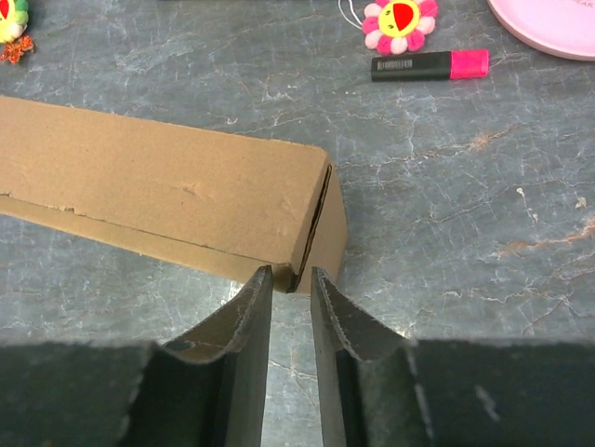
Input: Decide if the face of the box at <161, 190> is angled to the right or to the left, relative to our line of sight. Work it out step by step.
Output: Normal (right, down, forward): x=-0.13, y=-0.37, z=-0.92
Result: left
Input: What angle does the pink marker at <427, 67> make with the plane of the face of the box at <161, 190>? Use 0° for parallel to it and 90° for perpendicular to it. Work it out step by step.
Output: Ends: right <489, 63>; left <371, 70>
Axis, left to right (right, down, forward): x=0.97, y=0.04, z=-0.24
Other normal: x=-0.13, y=-0.37, z=-0.92
Result: 4 deg
